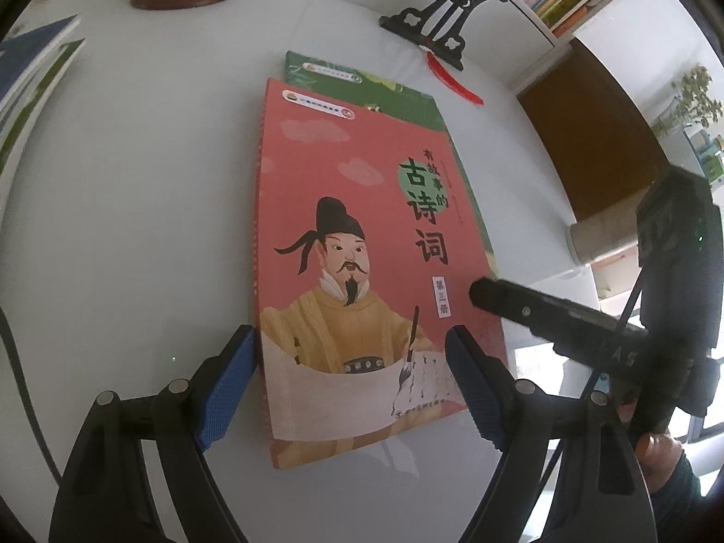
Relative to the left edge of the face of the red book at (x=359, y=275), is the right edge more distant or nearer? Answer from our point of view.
More distant

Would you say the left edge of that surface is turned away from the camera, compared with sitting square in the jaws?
No

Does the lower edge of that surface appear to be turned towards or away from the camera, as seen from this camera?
Towards

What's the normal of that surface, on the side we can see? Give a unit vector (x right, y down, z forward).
x=0.49, y=-0.29, z=-0.82

